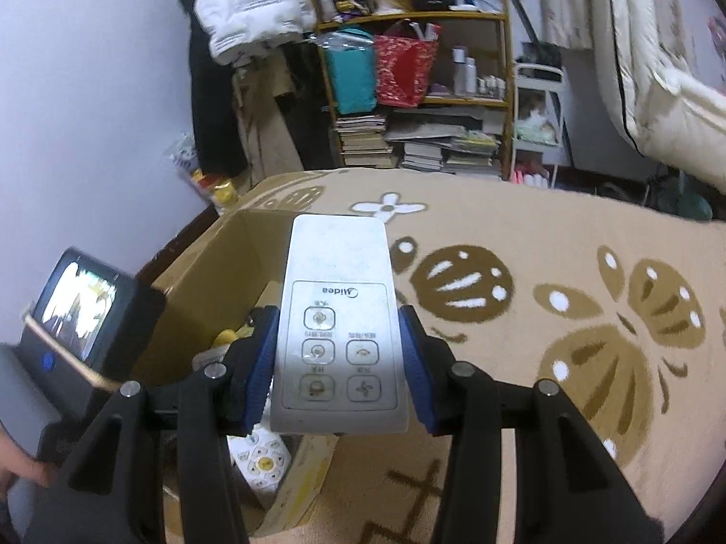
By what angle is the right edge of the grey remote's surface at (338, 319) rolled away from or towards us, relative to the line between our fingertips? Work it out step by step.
Normal (right, down, forward): [0.13, -0.60, -0.79]
Line between the fingertips: [1.00, 0.00, 0.08]
Result: away by 4 degrees

